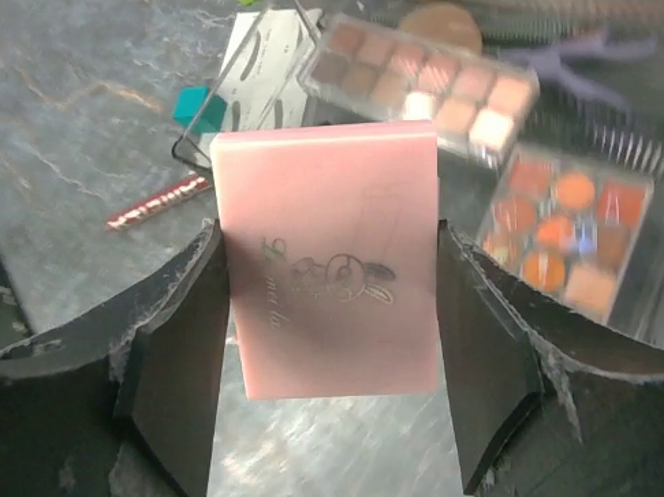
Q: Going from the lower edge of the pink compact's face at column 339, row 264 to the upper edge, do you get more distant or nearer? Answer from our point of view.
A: nearer
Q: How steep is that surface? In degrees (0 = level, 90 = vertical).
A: 48 degrees
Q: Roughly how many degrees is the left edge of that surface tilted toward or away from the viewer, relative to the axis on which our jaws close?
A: 0 degrees
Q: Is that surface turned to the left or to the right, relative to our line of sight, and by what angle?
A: 0 degrees
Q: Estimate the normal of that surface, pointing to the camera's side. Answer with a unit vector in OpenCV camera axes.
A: x=-0.01, y=0.43, z=-0.90
